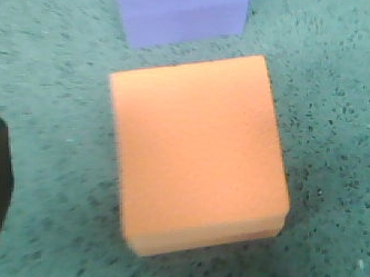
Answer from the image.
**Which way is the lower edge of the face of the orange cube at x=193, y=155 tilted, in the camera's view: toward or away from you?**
Toward me

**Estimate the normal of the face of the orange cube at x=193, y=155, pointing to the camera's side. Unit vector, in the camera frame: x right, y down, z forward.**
(-0.03, -0.25, -0.97)

